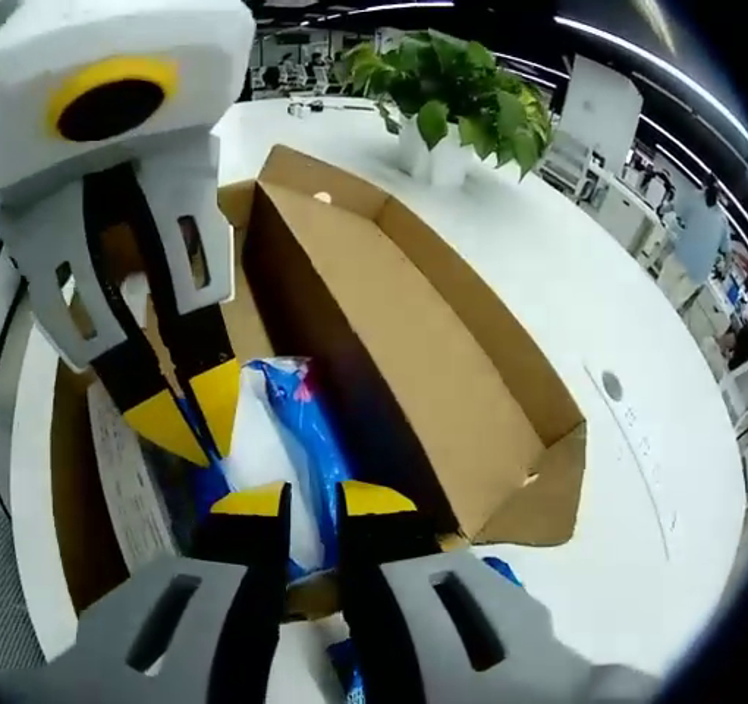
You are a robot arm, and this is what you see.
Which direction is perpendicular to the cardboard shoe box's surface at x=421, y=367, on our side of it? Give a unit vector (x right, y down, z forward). (0.58, -0.65, -0.50)
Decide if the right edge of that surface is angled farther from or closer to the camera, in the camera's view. Farther.
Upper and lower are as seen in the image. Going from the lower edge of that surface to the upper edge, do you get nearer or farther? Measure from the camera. Farther.
